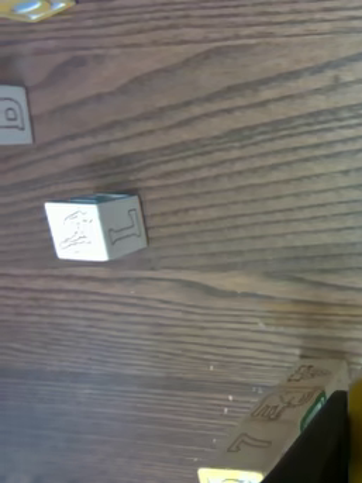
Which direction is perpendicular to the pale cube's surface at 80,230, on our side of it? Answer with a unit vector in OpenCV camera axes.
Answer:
[-0.60, 0.26, -0.76]
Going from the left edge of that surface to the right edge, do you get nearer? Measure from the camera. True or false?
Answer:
true
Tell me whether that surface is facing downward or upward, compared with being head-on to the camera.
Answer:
downward
